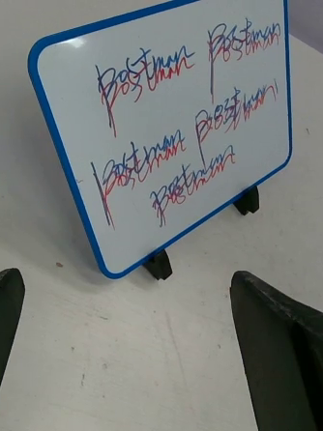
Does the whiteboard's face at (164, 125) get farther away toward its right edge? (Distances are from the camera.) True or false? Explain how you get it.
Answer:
Normal (right, down, forward): (0.64, 0.25, -0.72)
Result: true
